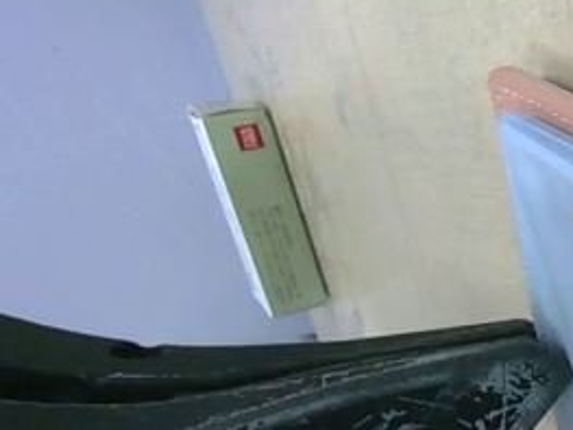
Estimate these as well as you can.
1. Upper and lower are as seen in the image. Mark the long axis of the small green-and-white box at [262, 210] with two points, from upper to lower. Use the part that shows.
[221, 103] and [299, 310]
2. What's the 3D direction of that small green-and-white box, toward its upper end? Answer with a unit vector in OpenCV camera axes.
[-0.28, -0.94, -0.22]
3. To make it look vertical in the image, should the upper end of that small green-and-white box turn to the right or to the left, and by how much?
turn it right by 21 degrees
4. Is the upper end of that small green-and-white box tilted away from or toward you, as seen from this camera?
toward
